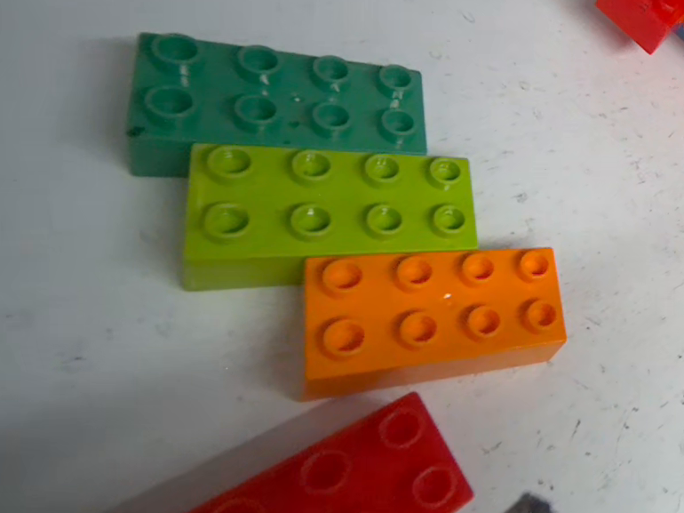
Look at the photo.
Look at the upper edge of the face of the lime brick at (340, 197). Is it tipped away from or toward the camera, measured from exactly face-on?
Away
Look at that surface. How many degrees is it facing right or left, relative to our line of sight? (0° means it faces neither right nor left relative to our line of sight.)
Right by 6°
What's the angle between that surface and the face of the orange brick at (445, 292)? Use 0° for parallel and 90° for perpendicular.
1°
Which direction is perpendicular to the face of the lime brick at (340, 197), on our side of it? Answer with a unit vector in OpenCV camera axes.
[0.08, -0.41, -0.91]
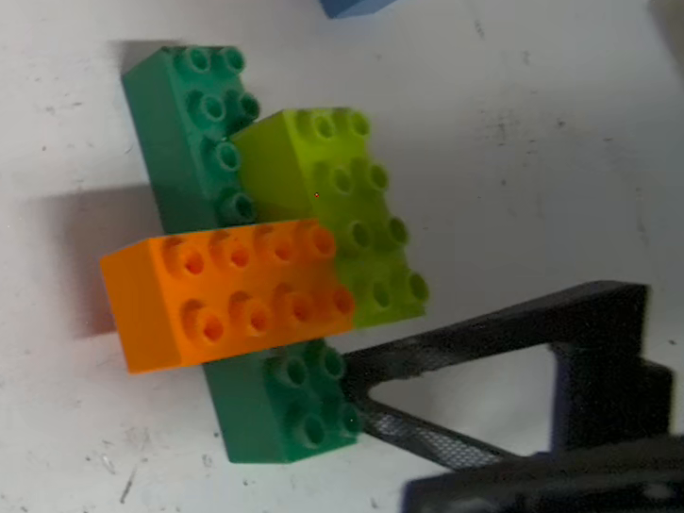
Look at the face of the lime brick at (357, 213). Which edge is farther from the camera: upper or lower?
Upper
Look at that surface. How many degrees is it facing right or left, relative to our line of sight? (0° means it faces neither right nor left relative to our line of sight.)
Right by 56°
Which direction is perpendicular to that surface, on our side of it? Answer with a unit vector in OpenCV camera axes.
[0.79, -0.24, -0.56]
